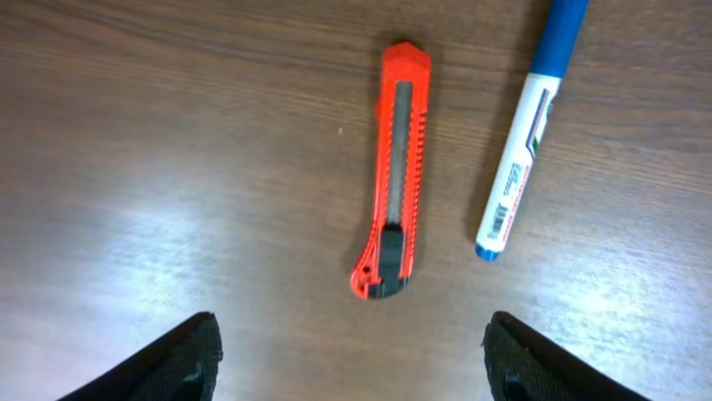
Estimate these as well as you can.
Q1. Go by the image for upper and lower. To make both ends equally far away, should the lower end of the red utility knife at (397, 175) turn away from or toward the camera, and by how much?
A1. Turn it 18 deg toward the camera.

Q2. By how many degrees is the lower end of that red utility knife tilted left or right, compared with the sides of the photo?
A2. 5 deg left.

